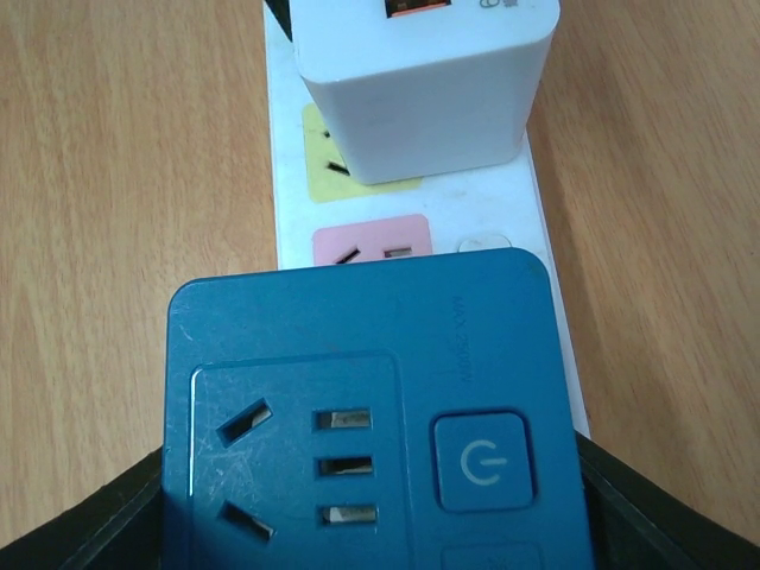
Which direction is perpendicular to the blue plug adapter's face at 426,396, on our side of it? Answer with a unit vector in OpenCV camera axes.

[-0.13, -0.22, -0.97]

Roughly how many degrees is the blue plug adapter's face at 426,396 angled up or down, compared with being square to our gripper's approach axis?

up by 39°

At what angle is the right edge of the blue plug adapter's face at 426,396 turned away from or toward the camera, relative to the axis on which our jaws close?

toward by 7°

